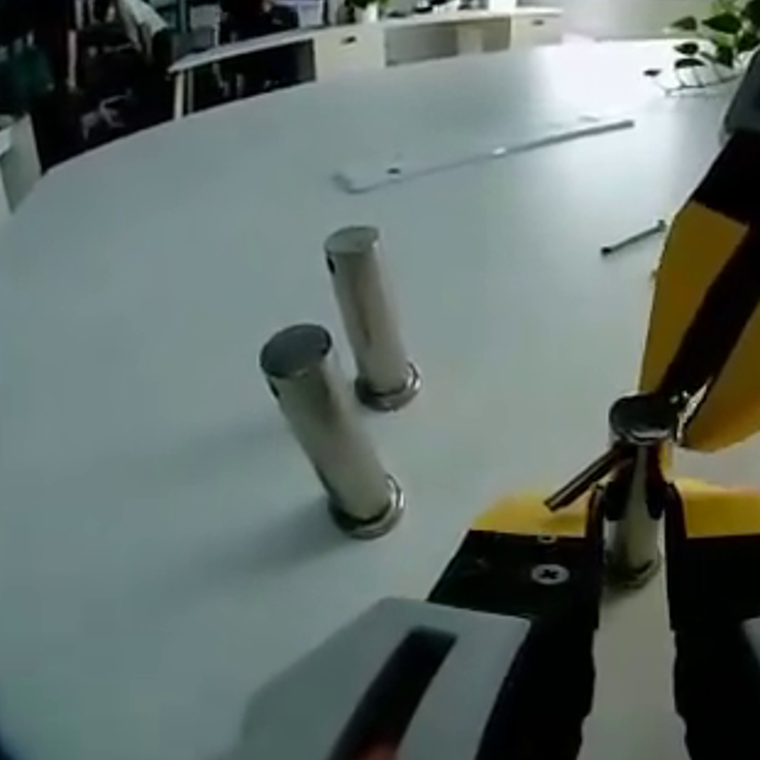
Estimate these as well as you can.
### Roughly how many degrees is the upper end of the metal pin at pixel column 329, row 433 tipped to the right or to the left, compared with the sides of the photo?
25 deg to the left

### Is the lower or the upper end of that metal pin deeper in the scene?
the lower end

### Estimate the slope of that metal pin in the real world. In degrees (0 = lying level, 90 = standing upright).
88 deg

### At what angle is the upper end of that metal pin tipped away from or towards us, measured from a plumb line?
2 deg away from us

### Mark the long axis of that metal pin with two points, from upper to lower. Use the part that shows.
column 287, row 328 and column 382, row 534

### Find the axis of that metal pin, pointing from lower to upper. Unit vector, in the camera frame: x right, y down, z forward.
(-0.23, -0.74, -0.63)

